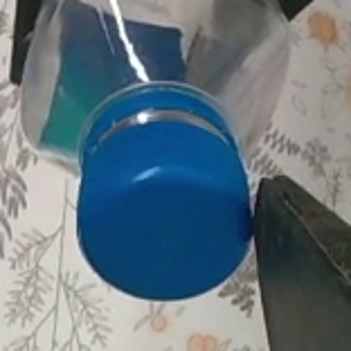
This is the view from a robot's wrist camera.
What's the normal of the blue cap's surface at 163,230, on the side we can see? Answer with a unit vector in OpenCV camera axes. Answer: x=0.11, y=0.54, z=-0.83
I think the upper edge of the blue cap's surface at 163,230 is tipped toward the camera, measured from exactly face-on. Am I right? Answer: yep
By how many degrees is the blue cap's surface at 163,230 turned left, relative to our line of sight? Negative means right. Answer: -7
